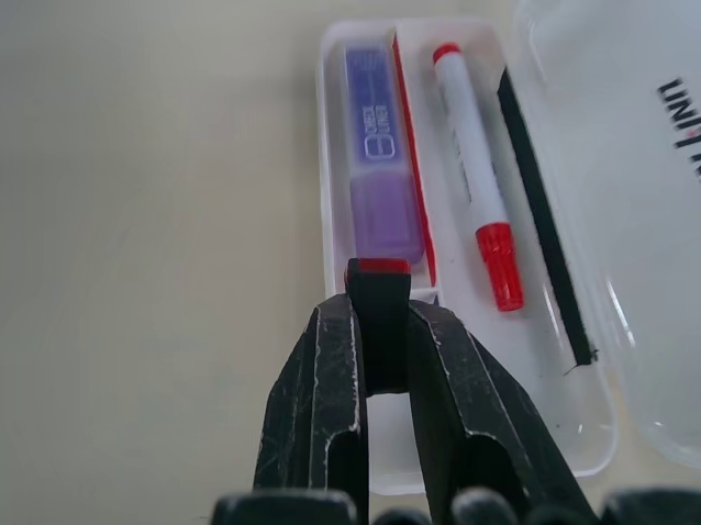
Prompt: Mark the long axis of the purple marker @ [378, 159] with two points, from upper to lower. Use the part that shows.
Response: [364, 41] and [390, 266]

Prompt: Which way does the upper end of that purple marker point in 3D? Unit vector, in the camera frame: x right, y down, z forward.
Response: (-0.07, -0.92, 0.39)

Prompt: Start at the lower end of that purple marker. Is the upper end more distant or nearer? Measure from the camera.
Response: More distant.

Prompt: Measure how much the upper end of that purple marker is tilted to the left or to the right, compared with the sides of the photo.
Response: Left by 6 degrees.

